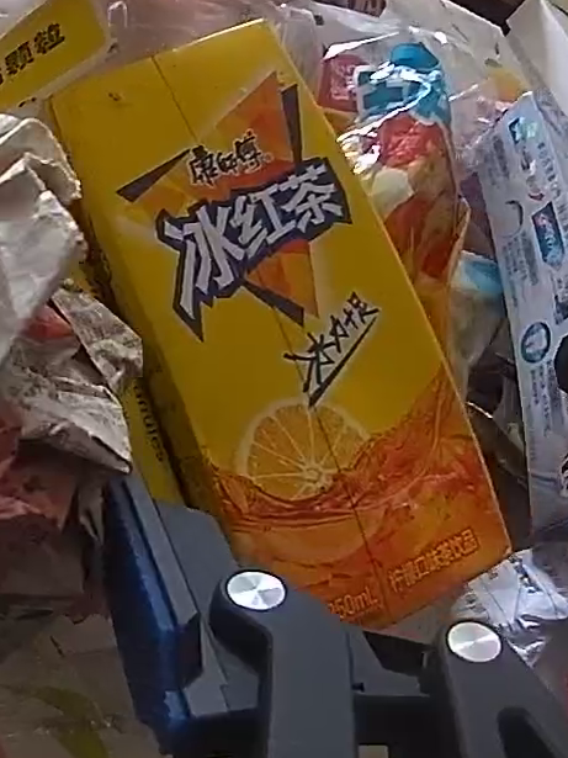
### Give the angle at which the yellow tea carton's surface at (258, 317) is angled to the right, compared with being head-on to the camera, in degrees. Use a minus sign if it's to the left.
10

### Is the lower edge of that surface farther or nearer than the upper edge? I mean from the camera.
Nearer.

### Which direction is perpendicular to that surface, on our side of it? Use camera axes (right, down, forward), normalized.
(0.20, -0.13, -0.97)

